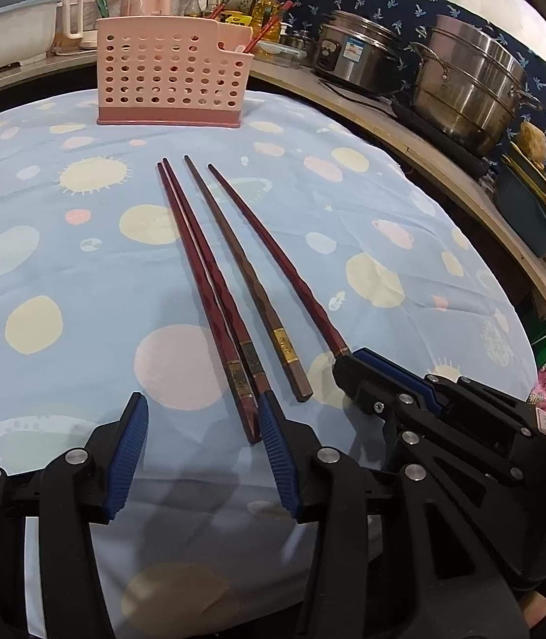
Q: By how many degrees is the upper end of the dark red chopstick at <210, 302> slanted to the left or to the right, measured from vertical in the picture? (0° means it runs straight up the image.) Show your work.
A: Ends: upper <159, 163>; lower <258, 441>
Result: Left by 20°
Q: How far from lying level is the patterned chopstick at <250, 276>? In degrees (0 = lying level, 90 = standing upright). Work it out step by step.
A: Ends: upper <185, 155>; lower <306, 400>
Axis, lower to upper (right, down, forward): x=-0.39, y=-0.81, z=0.44
Up: x=0.30, y=-0.55, z=-0.78
Result: 1°
